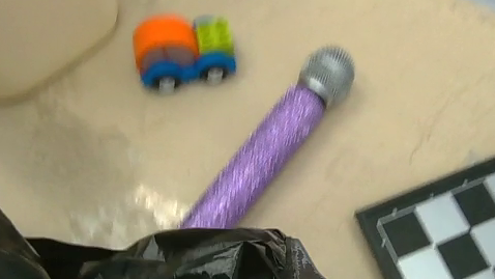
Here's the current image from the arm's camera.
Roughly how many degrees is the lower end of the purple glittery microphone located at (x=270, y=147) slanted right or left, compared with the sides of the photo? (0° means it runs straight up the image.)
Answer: Left by 39 degrees
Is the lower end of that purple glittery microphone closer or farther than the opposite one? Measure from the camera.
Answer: Closer
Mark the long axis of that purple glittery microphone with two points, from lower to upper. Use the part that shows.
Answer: (x=196, y=239) and (x=346, y=52)
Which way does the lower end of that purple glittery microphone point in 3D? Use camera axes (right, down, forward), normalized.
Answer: [-0.62, 0.74, -0.26]
